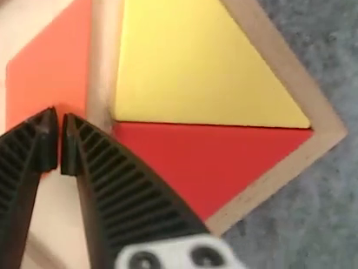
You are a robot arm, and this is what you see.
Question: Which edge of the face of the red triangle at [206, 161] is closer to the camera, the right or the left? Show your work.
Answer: Normal (right, down, forward): (0.31, 0.40, -0.86)
Result: left

